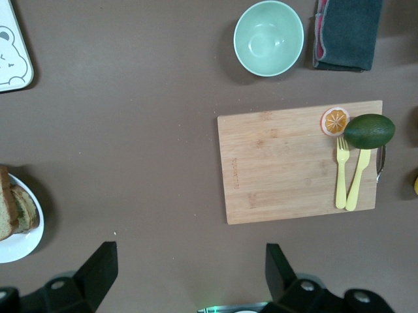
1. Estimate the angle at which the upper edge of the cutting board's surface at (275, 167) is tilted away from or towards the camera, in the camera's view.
17 degrees towards the camera
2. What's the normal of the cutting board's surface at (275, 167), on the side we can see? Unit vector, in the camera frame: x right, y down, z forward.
x=0.02, y=0.25, z=-0.97
